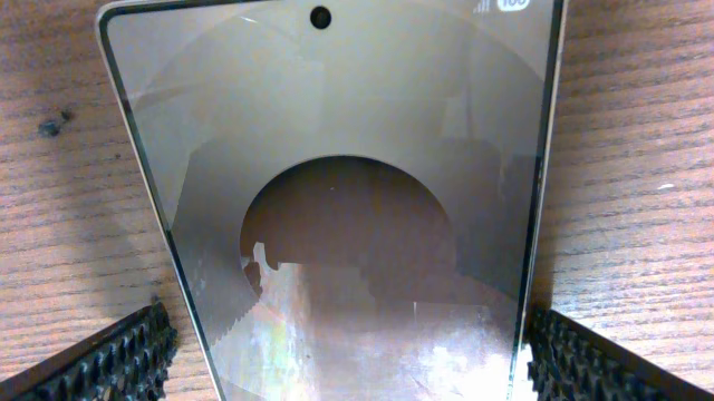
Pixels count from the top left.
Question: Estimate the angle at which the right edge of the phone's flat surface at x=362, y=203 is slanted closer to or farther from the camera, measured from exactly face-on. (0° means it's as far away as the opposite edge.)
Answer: Closer to the camera by 1 degree.

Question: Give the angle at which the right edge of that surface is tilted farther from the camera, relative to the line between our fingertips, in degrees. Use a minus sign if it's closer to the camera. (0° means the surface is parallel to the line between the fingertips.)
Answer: -1

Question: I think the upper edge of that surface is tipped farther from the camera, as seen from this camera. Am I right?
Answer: No.

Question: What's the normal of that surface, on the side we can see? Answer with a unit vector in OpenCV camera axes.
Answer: x=-0.02, y=0.42, z=-0.91

